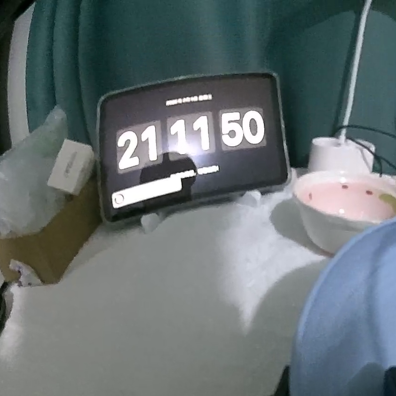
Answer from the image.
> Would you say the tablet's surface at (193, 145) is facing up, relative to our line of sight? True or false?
True
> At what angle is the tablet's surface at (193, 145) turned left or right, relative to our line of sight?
2 deg right
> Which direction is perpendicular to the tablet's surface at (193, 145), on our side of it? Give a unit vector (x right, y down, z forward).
[0.05, -0.13, -0.99]
